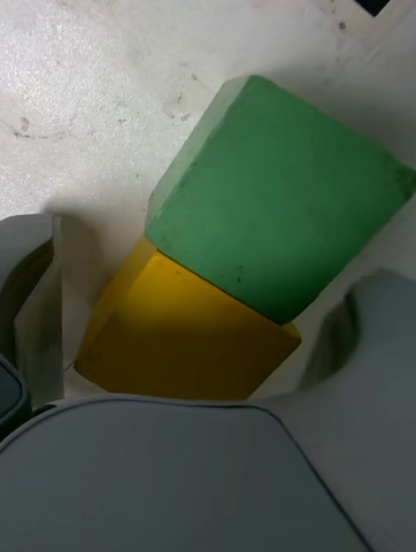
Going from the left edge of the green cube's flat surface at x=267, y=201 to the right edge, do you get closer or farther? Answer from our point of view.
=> farther
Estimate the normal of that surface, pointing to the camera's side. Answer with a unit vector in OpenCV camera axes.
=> (0.07, 0.33, -0.94)
